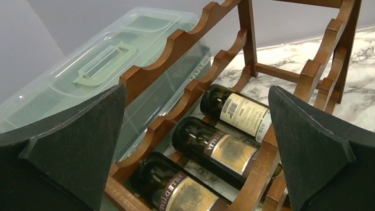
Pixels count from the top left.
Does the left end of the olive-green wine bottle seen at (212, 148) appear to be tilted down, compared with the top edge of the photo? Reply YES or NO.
NO
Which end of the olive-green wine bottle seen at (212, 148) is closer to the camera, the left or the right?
The right end
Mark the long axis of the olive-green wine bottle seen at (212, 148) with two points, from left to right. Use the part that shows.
(176, 126) and (250, 171)
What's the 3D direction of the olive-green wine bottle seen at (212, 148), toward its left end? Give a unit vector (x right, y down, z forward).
[-0.73, -0.40, 0.55]
